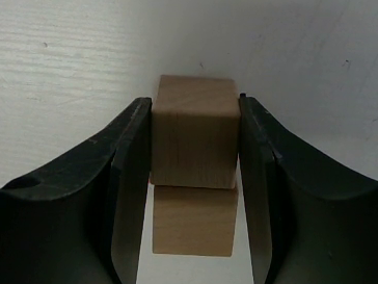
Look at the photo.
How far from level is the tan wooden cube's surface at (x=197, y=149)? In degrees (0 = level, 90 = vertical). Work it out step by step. Normal (right, down, forward): [-0.05, 0.49, -0.87]
Up: [-0.01, 0.52, -0.85]
Result: 3 deg.
